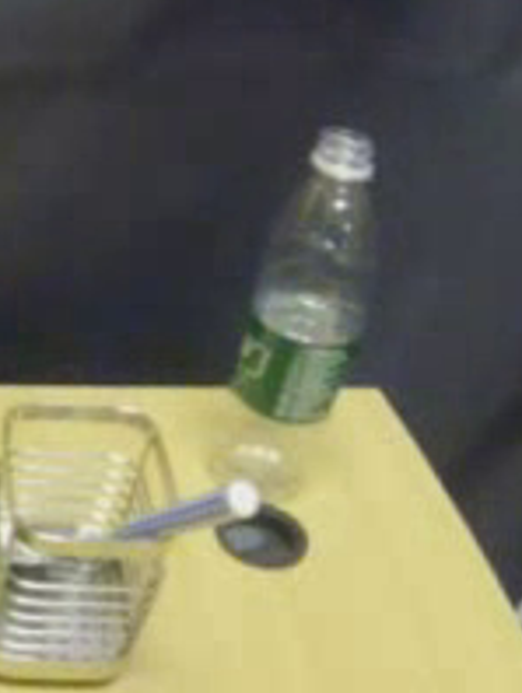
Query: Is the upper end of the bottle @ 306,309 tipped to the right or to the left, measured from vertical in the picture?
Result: To the right
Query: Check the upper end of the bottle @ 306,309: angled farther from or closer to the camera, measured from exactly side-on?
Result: Closer to the camera
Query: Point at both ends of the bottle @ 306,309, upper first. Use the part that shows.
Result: 349,130 and 245,486
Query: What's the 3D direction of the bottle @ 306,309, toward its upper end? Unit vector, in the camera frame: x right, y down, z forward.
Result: (0.28, -0.90, -0.33)
